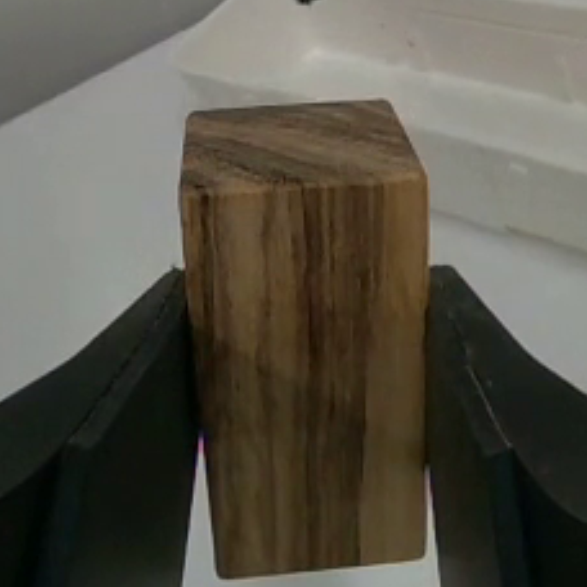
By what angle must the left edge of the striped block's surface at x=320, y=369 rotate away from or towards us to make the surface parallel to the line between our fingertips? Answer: turn it 7 degrees away from us
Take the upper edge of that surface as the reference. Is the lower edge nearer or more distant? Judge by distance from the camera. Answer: more distant
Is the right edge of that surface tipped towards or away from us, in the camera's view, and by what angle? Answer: 6 degrees away
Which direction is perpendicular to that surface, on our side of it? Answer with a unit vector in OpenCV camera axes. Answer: [0.06, 0.47, -0.88]
